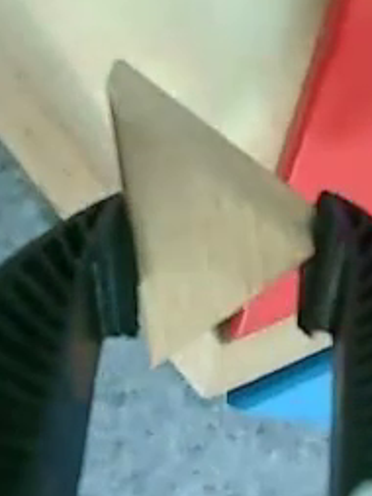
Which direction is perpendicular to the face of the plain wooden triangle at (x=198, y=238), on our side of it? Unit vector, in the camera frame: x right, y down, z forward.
x=-0.20, y=0.40, z=-0.90
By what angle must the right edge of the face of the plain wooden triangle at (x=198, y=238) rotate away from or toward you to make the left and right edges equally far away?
Turn it away from me by 11°.
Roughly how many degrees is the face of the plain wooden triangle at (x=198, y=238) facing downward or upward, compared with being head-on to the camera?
Downward by 23°.
